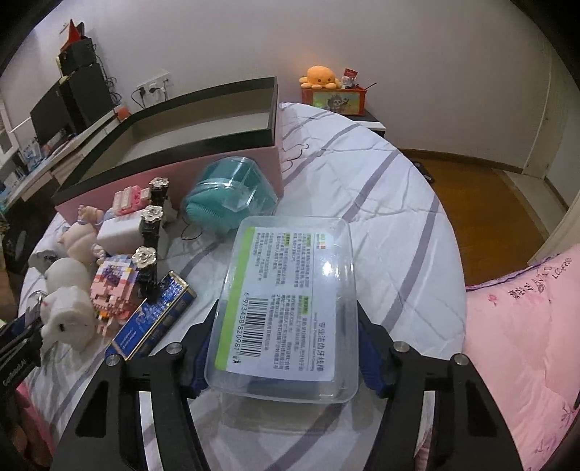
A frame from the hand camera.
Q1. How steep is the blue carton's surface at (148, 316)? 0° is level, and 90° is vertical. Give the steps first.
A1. Normal (right, down, forward): [0.04, -0.62, -0.78]
Up: [-0.07, -0.64, -0.76]
Result: 6 degrees

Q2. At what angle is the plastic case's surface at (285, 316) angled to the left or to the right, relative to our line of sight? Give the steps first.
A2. Normal (right, down, forward): [-0.02, -0.63, -0.78]
Result: 2 degrees to the left

